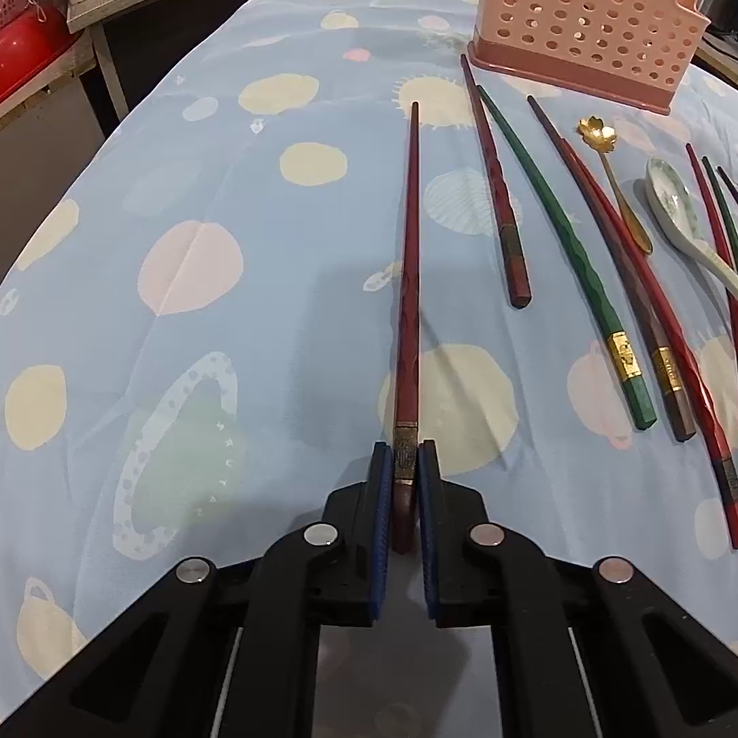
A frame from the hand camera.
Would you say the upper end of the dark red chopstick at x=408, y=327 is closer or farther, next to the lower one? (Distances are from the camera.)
Farther
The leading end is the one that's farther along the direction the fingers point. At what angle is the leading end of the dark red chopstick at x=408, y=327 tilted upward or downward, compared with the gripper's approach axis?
44° up
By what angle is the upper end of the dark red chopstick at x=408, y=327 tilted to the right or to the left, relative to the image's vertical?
2° right
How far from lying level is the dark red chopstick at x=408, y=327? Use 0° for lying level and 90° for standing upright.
2°
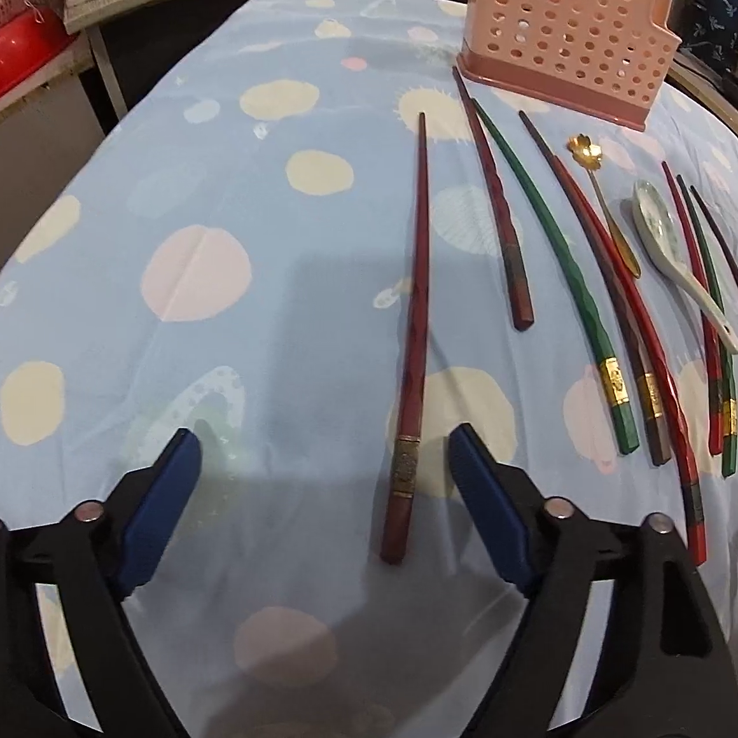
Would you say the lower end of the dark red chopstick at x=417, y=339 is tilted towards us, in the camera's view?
Yes
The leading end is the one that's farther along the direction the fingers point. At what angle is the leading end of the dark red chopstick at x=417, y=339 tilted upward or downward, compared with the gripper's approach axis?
44° up
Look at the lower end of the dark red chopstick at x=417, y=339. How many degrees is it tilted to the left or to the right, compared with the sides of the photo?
4° left
